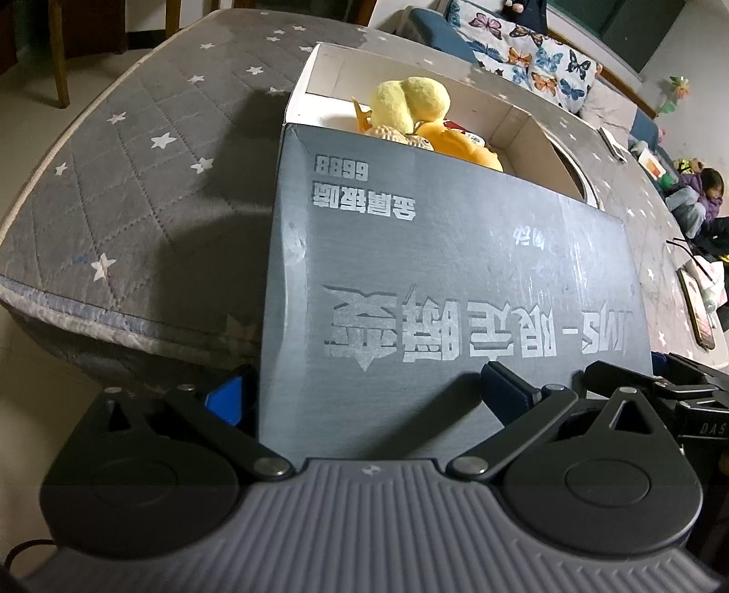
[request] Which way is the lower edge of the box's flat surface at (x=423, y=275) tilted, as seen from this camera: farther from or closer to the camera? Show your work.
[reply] Normal (right, down, forward): x=0.28, y=-0.23, z=-0.93
Result: closer to the camera
